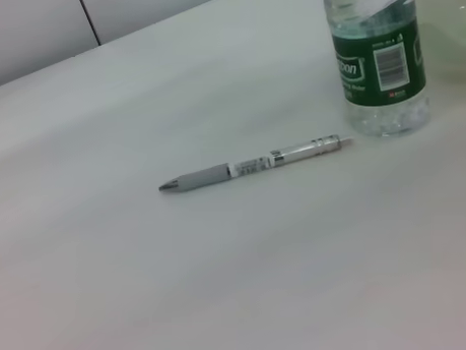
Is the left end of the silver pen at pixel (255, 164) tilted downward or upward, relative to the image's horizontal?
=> Down.
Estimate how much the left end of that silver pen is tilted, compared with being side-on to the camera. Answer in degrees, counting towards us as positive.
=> -5
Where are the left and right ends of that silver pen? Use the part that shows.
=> (160, 190) and (351, 138)
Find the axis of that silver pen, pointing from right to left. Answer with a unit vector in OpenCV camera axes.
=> x=-0.96, y=0.26, z=0.13
